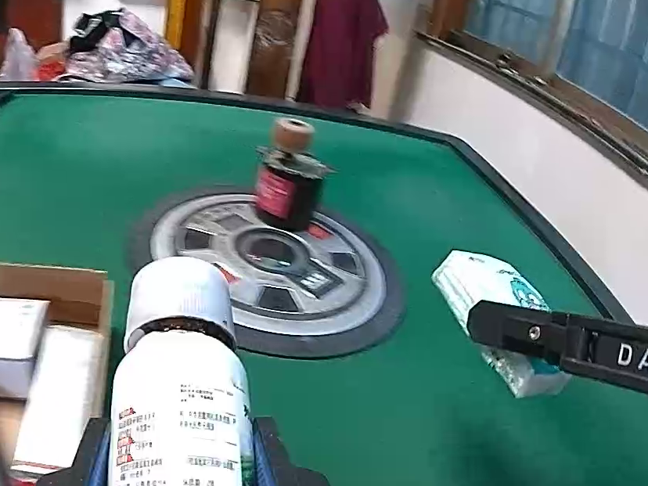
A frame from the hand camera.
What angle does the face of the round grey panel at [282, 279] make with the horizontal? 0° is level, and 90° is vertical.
0°
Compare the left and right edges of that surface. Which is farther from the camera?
Right
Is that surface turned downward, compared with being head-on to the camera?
Nope
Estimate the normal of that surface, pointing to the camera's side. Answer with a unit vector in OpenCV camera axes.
x=0.28, y=-0.82, z=-0.50
